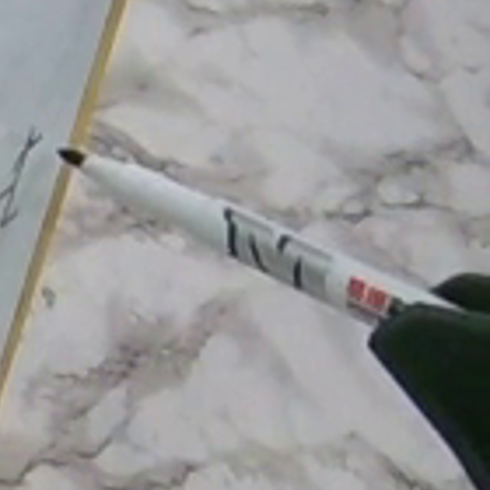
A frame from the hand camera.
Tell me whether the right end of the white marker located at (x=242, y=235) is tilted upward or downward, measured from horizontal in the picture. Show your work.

Ends: right (x=442, y=327); left (x=61, y=151)
Result: Downward.

